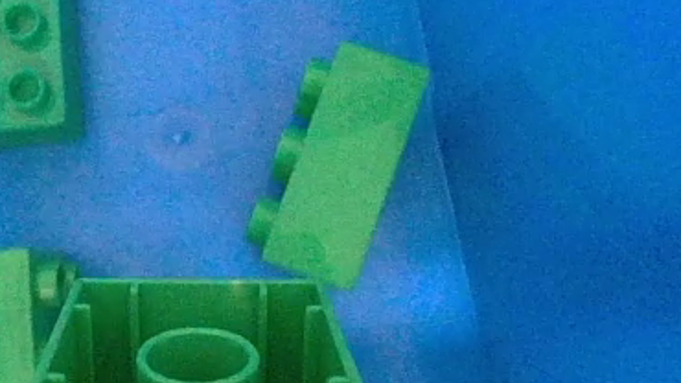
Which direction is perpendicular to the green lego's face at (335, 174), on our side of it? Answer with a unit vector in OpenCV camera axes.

(0.06, -0.18, -0.98)

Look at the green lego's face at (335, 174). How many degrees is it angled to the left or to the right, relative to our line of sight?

right by 3 degrees

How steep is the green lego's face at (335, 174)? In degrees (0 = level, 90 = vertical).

4 degrees

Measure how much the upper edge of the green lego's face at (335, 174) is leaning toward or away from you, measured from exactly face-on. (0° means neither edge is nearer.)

away by 12 degrees

